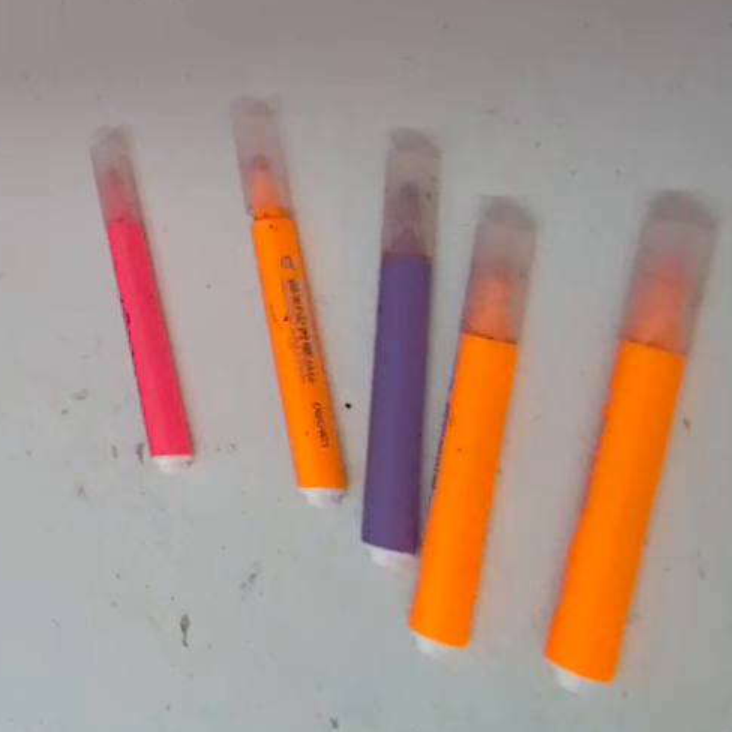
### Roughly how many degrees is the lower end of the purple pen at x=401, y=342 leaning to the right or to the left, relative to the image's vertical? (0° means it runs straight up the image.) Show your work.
Ends: lower x=387, y=564; upper x=415, y=131
Result: Left by 4 degrees.

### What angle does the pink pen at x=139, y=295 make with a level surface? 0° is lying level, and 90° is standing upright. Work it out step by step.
Ends: lower x=175, y=472; upper x=106, y=131
Axis, upper to lower (right, down, forward): (0.19, 0.97, -0.15)
Up: (-0.40, -0.05, -0.91)
Result: 1 degree.

